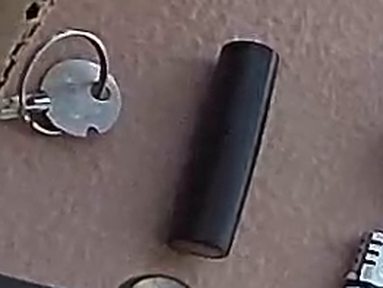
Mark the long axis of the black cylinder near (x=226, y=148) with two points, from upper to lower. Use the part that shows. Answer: (x=251, y=41) and (x=196, y=254)
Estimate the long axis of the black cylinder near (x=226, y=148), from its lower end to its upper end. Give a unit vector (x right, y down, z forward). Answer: x=0.23, y=-0.93, z=0.29
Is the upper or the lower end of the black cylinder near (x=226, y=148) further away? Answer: Upper
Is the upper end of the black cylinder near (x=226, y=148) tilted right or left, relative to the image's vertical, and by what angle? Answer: Right by 14°
